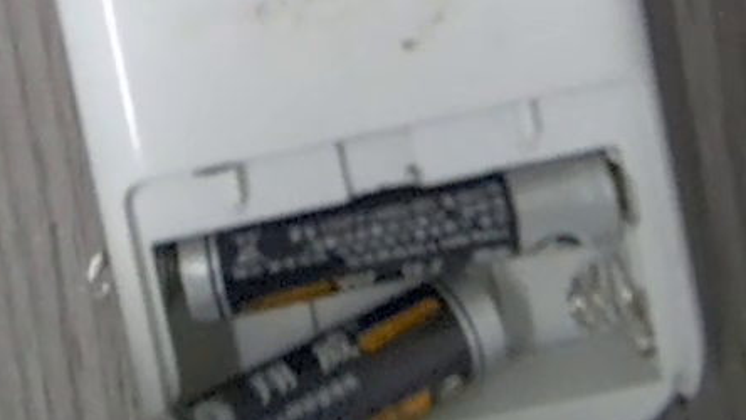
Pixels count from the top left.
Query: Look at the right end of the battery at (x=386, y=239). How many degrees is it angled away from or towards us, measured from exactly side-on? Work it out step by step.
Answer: Ends: right (x=619, y=187); left (x=165, y=288)
Axis, left to right (right, down, forward): x=0.97, y=-0.22, z=0.06
Result: 4 deg away from us
